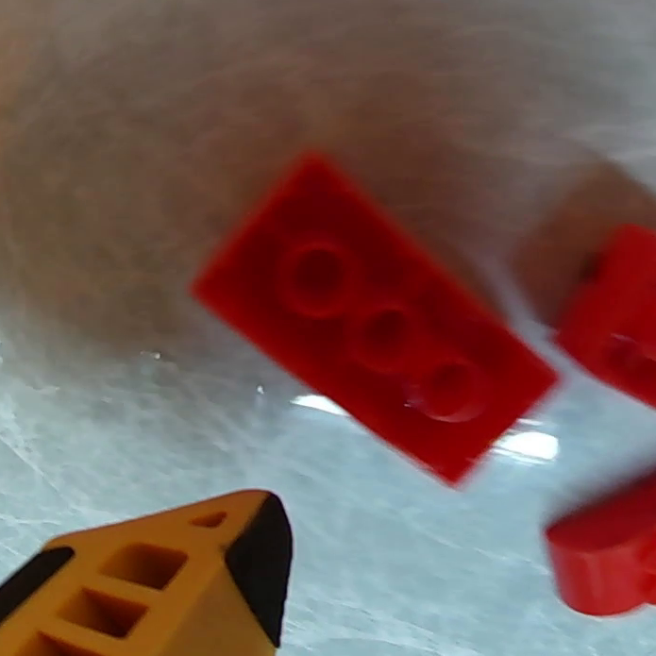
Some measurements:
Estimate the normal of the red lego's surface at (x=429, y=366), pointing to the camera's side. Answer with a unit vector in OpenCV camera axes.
[0.07, 0.32, -0.95]
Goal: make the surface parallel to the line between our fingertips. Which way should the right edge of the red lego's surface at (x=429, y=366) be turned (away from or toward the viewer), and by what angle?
Turn it toward the viewer by 13 deg
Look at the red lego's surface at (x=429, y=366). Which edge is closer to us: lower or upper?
Upper
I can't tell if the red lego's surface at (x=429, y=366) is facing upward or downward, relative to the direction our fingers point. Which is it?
Up
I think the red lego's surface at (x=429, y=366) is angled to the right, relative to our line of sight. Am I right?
Yes
